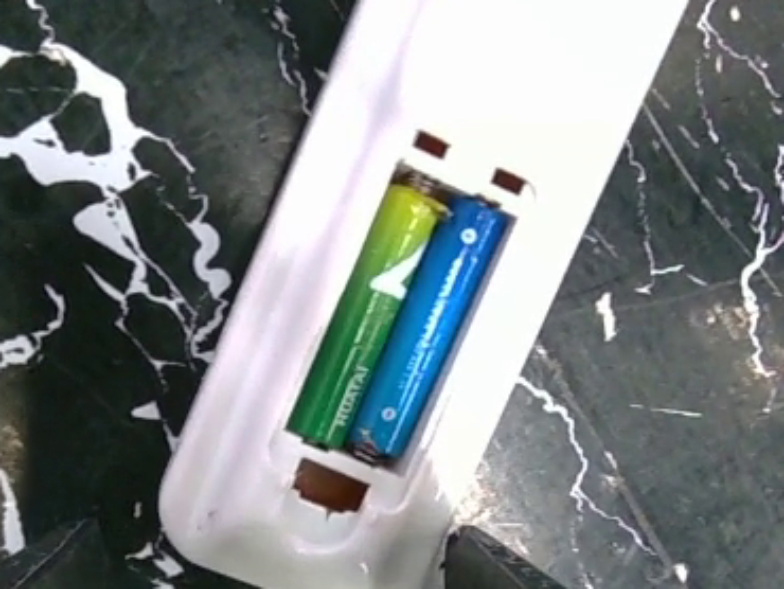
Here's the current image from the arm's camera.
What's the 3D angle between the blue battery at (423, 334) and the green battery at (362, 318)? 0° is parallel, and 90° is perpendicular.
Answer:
1 degree.
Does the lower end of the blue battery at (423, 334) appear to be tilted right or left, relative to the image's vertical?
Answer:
Left.
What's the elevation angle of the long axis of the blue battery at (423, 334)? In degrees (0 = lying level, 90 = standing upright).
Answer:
0 degrees.
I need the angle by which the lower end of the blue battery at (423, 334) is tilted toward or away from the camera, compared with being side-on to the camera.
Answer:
Toward by 3 degrees.
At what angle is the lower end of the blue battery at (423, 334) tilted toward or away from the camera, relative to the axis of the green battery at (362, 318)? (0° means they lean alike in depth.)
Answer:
Toward by 1 degree.
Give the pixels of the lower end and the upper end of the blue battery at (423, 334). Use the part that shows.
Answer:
(369, 460) and (481, 201)
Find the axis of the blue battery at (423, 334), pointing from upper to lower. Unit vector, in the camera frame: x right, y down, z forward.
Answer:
[-0.39, 0.92, -0.07]
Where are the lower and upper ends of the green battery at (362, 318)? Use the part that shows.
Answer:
(312, 443) and (415, 187)
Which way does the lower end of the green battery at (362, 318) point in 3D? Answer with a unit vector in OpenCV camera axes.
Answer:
[-0.37, 0.93, -0.07]
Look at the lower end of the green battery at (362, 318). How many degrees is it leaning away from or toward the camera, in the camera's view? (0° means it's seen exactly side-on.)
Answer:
Toward by 2 degrees.
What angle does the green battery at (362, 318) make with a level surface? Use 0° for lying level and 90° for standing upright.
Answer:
1 degree.
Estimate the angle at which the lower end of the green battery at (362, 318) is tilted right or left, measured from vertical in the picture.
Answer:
Left by 22 degrees.
